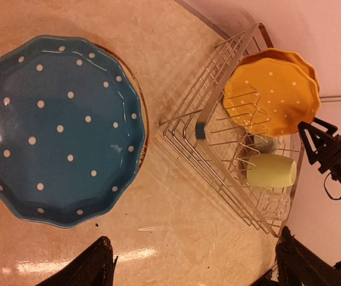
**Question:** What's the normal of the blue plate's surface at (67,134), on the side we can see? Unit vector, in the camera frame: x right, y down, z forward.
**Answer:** (0.72, -0.03, -0.69)

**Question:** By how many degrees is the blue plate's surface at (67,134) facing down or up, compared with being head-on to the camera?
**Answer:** 4 degrees up

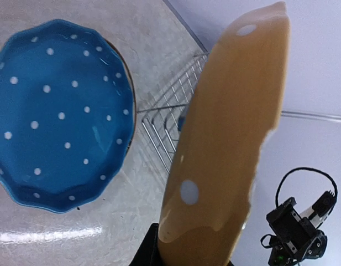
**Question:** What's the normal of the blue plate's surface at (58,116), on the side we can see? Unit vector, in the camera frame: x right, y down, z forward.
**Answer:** (0.87, 0.08, -0.48)

